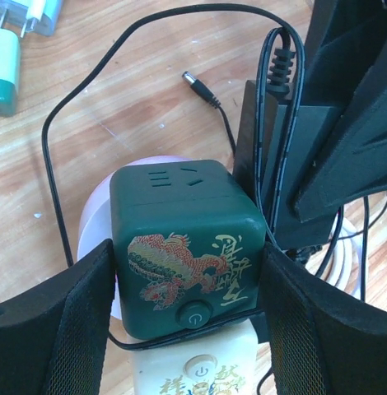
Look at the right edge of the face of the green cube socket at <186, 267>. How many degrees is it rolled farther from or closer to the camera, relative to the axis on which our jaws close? 12° farther
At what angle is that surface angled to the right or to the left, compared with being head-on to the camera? 12° right
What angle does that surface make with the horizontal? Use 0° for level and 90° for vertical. 24°
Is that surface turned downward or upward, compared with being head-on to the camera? down
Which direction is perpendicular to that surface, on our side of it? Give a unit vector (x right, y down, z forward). (0.20, 0.28, -0.94)
